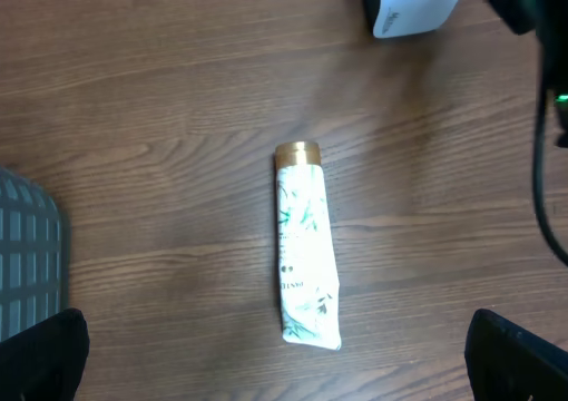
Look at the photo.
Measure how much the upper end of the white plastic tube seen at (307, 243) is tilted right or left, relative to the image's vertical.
left by 4°
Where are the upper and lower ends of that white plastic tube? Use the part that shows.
(299, 142) and (314, 350)
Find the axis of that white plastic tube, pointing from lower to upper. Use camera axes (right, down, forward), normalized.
(-0.06, -0.99, 0.15)
